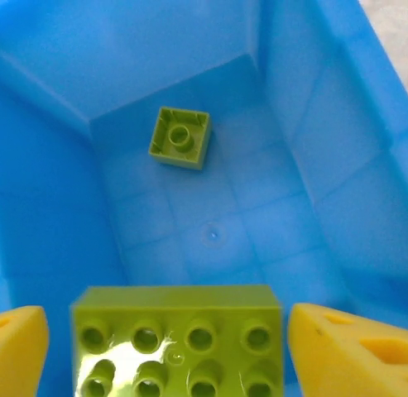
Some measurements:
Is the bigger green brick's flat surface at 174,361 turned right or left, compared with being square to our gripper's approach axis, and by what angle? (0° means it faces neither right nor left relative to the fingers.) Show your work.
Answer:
Normal (right, down, forward): x=0.04, y=0.08, z=-1.00
Fingers: x=-0.11, y=-0.44, z=0.89
Result: 5° left.
